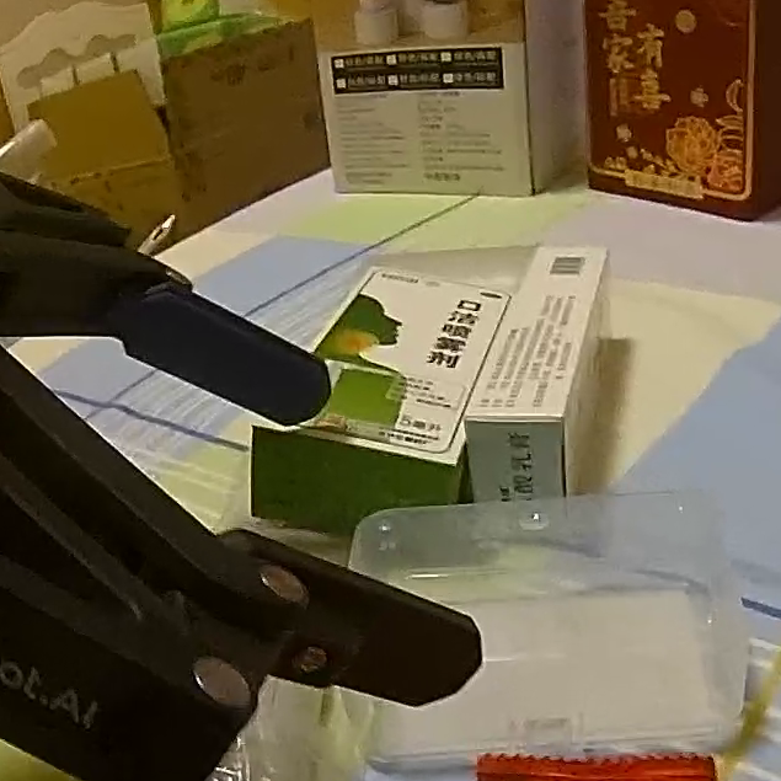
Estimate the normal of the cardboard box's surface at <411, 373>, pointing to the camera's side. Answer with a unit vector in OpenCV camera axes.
[0.05, -0.85, -0.52]
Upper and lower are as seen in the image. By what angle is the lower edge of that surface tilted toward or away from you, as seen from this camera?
Toward me by 60 deg.
